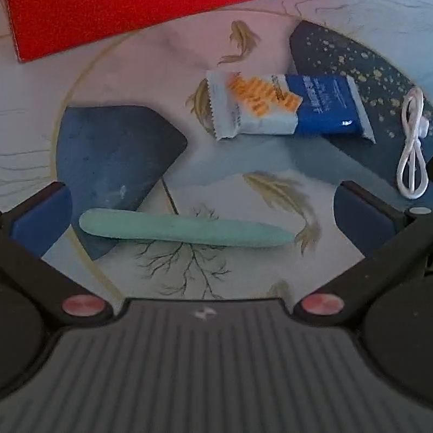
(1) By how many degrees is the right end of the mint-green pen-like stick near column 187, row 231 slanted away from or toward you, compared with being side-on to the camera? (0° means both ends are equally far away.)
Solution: Away by 2 deg
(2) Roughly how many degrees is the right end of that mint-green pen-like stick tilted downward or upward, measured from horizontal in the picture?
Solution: Down by 5 deg
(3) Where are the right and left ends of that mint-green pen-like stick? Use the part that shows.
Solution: column 295, row 236 and column 79, row 218
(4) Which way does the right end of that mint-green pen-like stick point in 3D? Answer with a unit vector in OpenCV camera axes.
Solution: (0.99, 0.07, 0.10)
